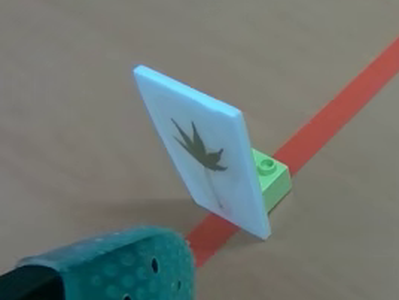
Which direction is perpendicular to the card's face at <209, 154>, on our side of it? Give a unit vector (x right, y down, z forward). [-0.66, 0.64, -0.40]
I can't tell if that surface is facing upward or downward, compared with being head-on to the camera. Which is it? down
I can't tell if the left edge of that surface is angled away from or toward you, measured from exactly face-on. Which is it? away
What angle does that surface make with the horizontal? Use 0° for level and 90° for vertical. 87 degrees
